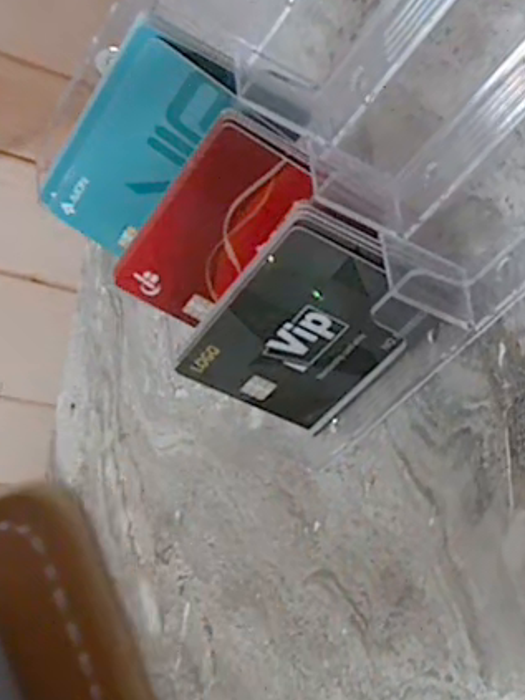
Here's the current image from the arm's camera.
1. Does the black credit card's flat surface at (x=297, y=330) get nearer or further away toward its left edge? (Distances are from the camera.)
Further away
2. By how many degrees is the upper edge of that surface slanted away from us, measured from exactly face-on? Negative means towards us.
-52
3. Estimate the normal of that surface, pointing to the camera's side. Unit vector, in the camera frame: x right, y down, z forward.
x=-0.17, y=0.79, z=-0.60
